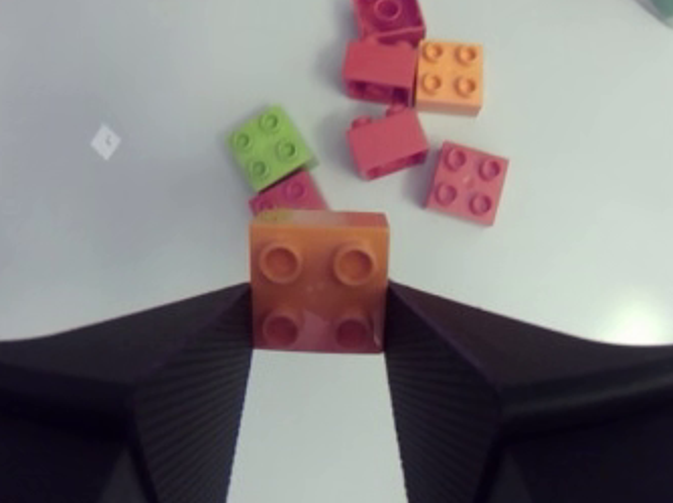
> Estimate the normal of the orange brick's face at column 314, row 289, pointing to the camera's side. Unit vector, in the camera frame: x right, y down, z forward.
x=0.02, y=0.24, z=-0.97
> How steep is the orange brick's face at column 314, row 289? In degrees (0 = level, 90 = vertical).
17 degrees
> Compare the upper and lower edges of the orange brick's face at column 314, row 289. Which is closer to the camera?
Upper
